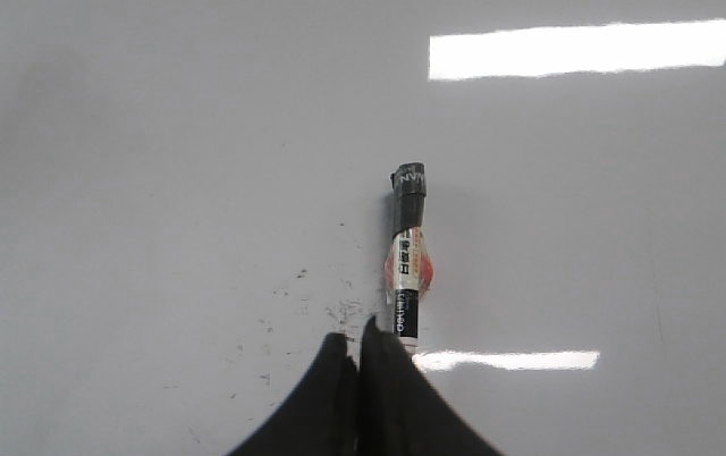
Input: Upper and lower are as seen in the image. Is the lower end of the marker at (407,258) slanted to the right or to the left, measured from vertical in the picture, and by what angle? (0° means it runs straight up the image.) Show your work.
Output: Ends: lower (404,354); upper (410,162)
Result: to the left by 2 degrees
